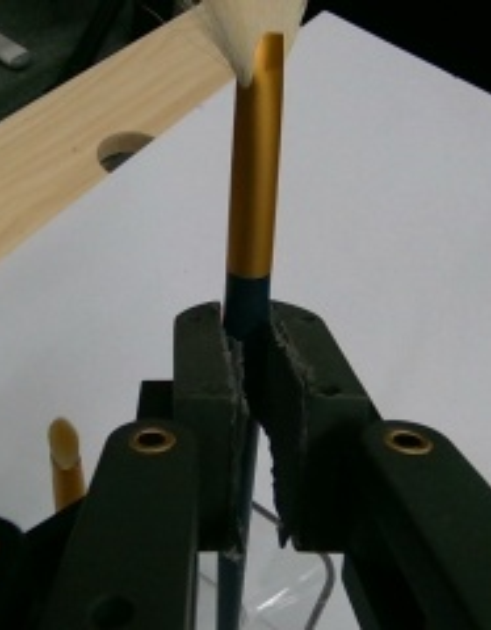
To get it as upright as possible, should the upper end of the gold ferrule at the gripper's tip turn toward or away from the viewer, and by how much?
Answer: turn it 37 deg toward the viewer
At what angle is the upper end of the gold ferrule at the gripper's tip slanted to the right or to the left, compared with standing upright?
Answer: 18 deg left
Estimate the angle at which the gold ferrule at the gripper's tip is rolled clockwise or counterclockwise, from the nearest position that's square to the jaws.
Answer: 2 deg CW
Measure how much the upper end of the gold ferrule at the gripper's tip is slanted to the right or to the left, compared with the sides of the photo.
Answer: 4 deg right
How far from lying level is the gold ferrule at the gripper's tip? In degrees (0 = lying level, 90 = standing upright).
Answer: 51 deg
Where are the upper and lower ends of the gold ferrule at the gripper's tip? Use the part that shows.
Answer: (264, 34) and (249, 277)
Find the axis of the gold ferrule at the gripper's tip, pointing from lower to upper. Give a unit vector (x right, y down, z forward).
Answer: x=0.06, y=-0.96, z=-0.29
